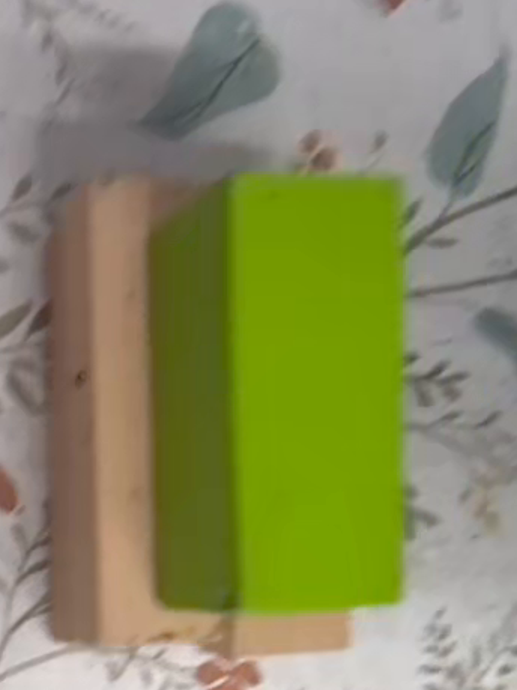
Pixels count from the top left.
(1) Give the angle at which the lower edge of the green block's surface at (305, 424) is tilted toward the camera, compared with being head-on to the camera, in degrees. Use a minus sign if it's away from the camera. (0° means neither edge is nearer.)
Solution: 7
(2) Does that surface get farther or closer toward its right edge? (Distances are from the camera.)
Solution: Farther.
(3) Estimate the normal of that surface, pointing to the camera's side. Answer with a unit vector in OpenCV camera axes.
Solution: x=0.48, y=-0.17, z=-0.86
